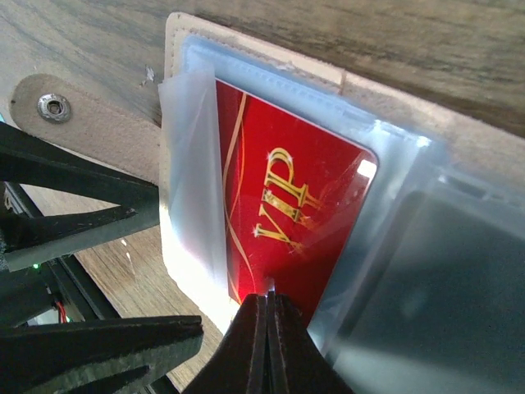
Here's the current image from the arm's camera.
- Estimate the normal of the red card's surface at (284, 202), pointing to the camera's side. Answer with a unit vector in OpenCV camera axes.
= x=-0.65, y=0.33, z=-0.68
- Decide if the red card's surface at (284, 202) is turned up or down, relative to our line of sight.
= Down
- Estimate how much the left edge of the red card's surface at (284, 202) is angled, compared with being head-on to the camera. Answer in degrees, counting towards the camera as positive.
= -40
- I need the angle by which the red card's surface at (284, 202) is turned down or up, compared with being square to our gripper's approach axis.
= 1 degree down
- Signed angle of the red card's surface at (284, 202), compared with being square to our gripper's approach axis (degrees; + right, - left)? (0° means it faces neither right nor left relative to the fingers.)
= -40
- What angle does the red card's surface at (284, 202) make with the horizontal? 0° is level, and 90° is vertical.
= 1 degree
